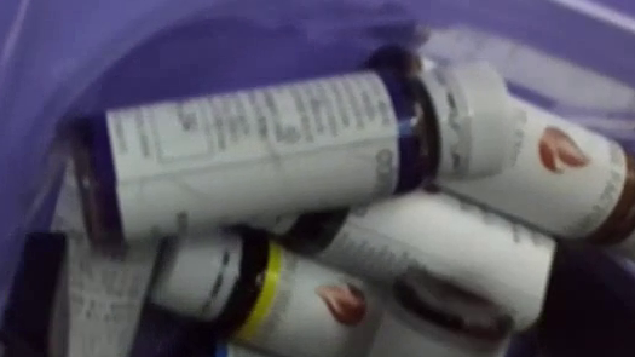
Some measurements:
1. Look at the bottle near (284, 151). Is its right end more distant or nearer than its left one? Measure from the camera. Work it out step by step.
Ends: right (510, 108); left (75, 191)
Axis, left to right (right, down, forward): x=0.96, y=-0.19, z=0.23
Result: More distant.
